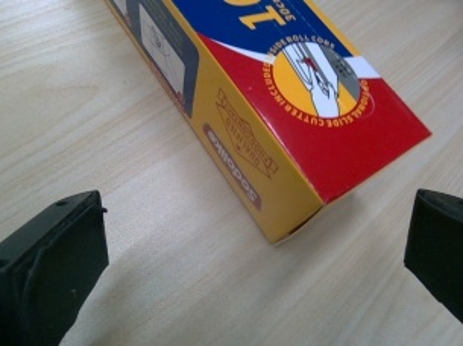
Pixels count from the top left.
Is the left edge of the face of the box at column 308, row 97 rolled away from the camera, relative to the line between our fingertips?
no

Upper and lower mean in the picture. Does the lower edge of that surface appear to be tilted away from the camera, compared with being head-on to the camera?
no

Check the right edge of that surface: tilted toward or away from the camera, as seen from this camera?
away

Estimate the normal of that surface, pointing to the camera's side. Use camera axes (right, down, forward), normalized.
x=0.22, y=-0.39, z=-0.89

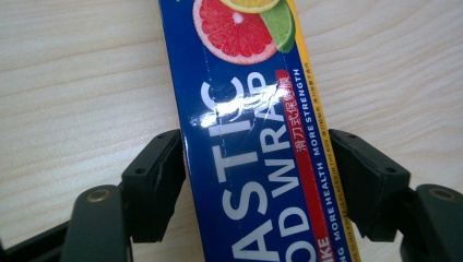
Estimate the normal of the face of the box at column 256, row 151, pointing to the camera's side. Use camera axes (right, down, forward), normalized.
x=0.17, y=-0.17, z=-0.97

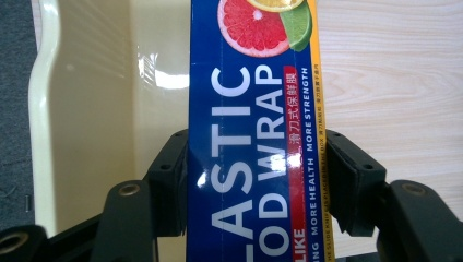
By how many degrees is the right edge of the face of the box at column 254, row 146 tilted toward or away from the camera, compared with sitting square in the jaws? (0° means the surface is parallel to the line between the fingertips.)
3° away

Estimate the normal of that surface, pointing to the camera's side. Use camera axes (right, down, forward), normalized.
x=0.05, y=-0.15, z=-0.99

